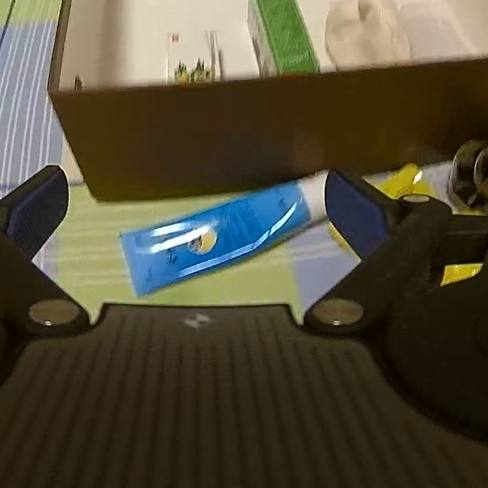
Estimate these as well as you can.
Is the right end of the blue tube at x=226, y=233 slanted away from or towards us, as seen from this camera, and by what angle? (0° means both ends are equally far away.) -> towards us by 3 degrees
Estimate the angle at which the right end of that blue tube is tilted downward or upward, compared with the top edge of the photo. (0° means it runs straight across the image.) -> upward by 21 degrees
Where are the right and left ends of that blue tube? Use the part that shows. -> x=324, y=192 and x=125, y=267
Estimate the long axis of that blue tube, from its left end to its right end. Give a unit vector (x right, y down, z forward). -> x=0.93, y=-0.36, z=-0.02
